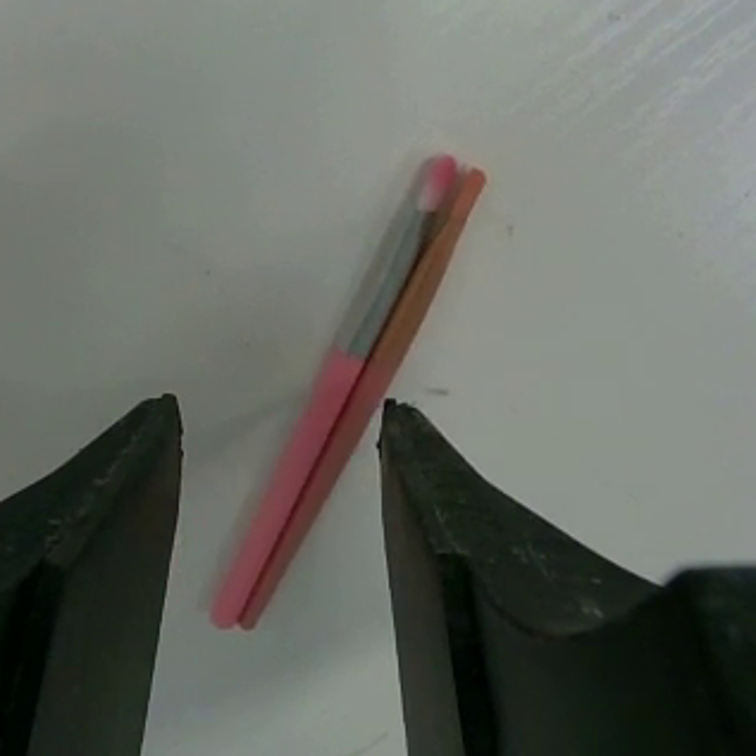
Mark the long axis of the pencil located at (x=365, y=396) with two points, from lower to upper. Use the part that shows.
(x=246, y=628) and (x=481, y=172)
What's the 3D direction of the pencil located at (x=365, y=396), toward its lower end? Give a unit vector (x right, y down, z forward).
[-0.43, 0.82, 0.38]
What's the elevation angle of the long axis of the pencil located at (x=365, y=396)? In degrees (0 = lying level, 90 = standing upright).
0 degrees
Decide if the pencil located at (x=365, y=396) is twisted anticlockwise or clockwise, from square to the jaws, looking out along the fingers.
clockwise
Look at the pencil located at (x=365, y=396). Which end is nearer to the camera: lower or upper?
upper
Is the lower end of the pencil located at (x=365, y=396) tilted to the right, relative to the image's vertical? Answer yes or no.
no
